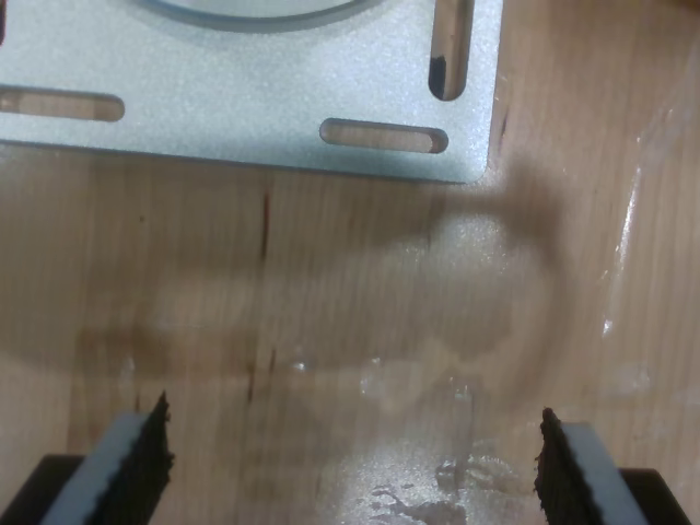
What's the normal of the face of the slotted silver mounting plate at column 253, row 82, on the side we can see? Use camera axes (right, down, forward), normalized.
[0.08, 0.15, -0.98]

